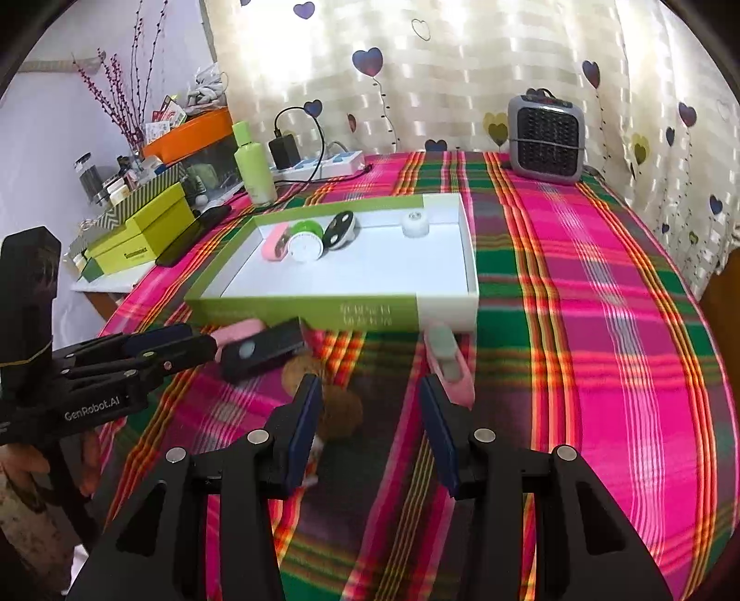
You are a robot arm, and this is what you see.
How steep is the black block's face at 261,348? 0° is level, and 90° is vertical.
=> 2°
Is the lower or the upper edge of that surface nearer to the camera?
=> lower
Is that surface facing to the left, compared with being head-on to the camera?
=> yep
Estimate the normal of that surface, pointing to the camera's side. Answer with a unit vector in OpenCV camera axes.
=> x=-0.19, y=-0.69, z=-0.70
